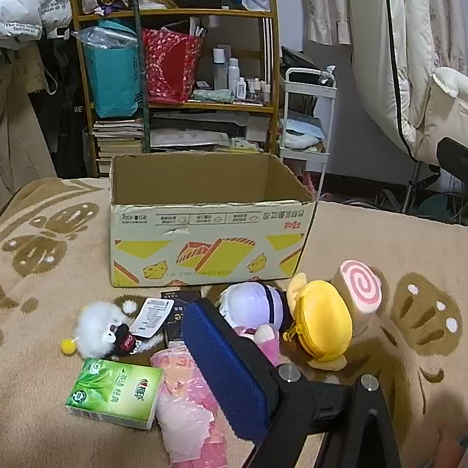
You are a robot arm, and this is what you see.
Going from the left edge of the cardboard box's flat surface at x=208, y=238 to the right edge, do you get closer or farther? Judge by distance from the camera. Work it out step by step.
Normal (right, down, forward): x=0.30, y=0.59, z=-0.75
Result: Farther.
